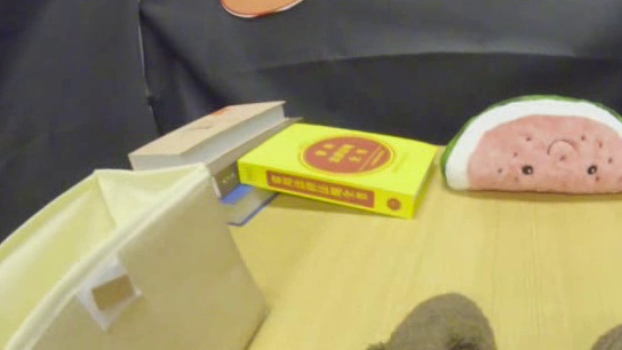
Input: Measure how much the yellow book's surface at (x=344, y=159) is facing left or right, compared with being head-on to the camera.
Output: 0 degrees
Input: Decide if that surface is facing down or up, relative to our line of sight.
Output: up
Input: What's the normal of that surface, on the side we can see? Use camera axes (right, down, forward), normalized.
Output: x=-0.06, y=-0.86, z=-0.51
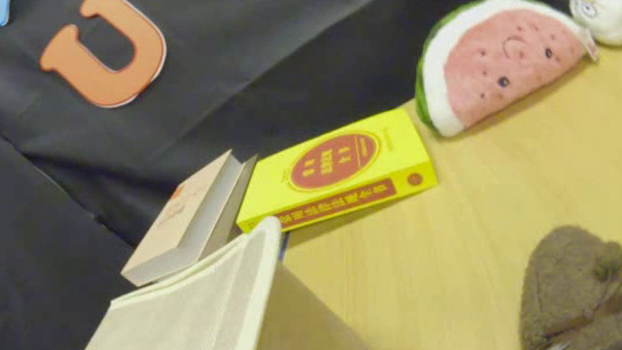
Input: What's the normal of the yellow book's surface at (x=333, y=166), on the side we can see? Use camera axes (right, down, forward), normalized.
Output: x=-0.45, y=-0.74, z=-0.50
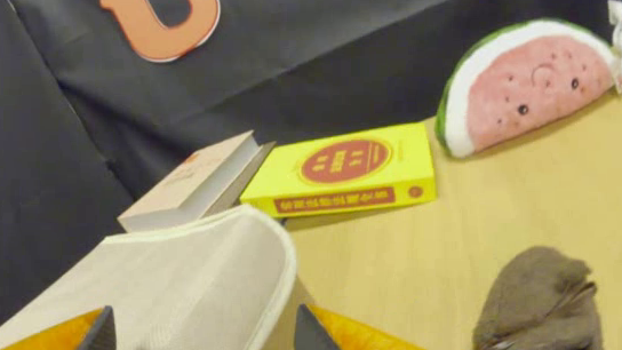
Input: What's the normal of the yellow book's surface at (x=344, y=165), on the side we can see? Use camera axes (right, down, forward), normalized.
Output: x=-0.28, y=-0.82, z=-0.50
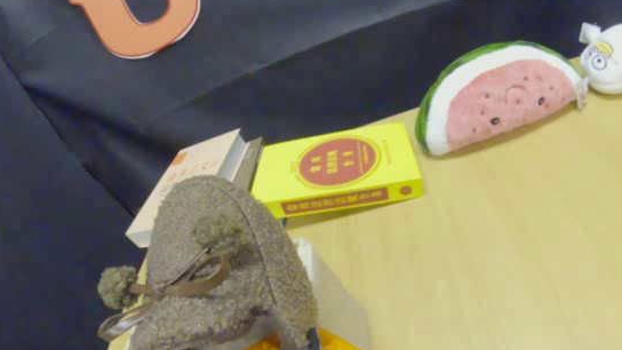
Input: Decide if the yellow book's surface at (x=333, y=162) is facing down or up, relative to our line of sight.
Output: up
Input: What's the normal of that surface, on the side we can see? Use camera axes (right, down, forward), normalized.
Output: x=-0.25, y=-0.74, z=-0.63
